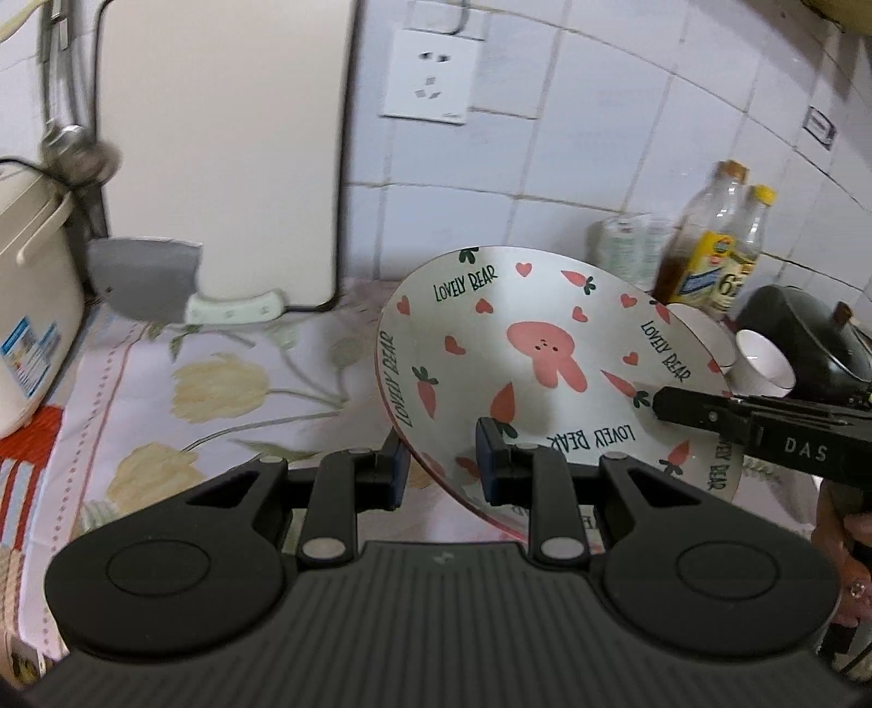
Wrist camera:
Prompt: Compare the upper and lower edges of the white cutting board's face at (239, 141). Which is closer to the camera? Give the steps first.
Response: Normal (right, down, forward): [0.16, 0.61, -0.78]
Result: Upper.

